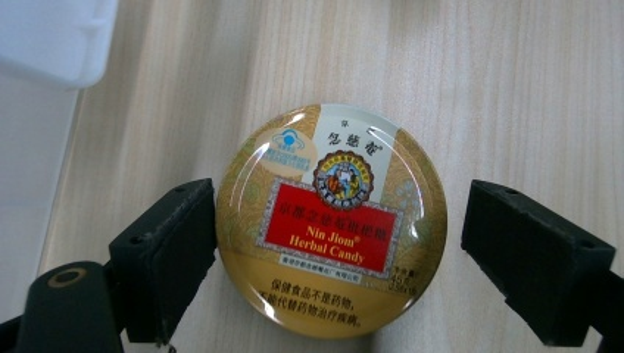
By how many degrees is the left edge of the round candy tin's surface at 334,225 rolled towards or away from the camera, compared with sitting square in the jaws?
towards by 3°
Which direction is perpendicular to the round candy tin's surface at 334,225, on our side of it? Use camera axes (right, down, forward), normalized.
x=0.06, y=-0.11, z=-0.99
